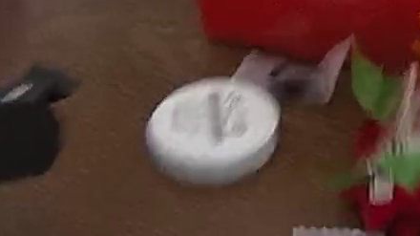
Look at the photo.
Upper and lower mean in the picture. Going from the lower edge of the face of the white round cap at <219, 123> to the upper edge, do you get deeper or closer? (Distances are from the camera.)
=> Deeper
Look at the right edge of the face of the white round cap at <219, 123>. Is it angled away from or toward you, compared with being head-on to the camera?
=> Toward
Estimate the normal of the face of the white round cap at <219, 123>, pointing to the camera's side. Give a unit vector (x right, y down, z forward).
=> (-0.10, -0.76, -0.64)
